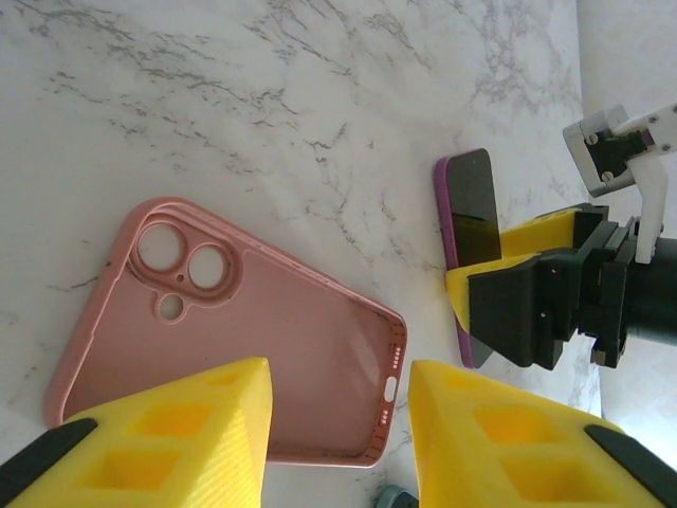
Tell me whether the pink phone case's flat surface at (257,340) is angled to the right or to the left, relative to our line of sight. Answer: To the right
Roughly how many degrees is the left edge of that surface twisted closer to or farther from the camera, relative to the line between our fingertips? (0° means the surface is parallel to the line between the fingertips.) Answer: 49° closer to the camera
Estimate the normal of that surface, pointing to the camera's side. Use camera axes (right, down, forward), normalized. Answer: (0.74, -0.02, -0.67)
